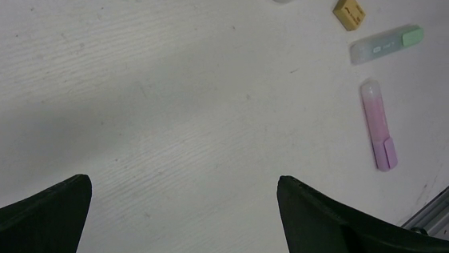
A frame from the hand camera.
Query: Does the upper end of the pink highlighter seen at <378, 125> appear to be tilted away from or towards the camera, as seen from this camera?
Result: towards the camera
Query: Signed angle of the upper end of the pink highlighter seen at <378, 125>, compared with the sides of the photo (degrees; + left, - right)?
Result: 14
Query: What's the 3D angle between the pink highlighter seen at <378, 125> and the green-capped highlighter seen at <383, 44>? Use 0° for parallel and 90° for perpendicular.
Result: 82 degrees
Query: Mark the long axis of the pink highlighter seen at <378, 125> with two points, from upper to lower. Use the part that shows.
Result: <366, 80> and <389, 170>
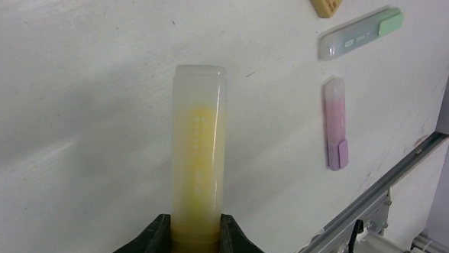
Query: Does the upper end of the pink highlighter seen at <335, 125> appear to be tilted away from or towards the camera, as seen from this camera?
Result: towards the camera
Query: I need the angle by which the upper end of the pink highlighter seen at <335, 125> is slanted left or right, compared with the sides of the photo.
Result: 5 degrees left
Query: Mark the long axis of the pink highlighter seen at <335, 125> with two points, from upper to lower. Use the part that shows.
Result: <331, 78> and <339, 170>
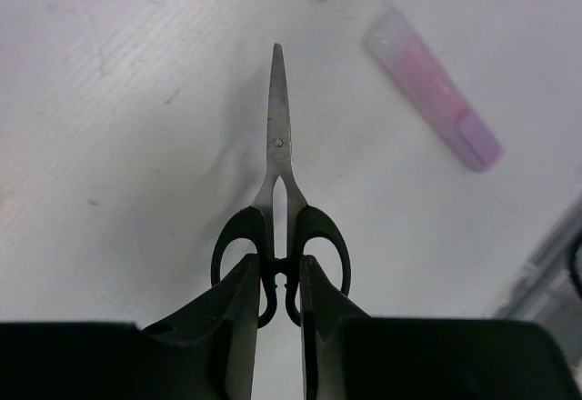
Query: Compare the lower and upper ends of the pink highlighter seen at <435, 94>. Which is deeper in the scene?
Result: the lower end
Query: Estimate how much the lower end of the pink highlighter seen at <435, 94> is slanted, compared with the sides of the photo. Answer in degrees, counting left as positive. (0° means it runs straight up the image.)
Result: -37
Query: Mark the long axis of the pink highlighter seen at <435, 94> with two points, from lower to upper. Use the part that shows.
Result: <490, 167> and <378, 20>
